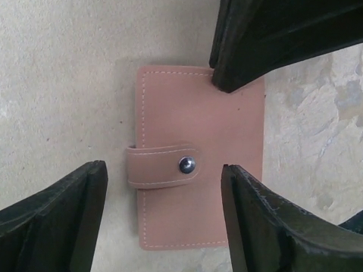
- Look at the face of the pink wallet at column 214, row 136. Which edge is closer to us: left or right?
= Left
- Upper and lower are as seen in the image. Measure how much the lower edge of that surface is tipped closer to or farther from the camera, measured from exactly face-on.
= 11° farther
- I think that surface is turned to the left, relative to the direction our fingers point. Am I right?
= No
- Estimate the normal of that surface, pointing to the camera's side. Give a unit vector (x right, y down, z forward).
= (0.28, 0.18, -0.94)
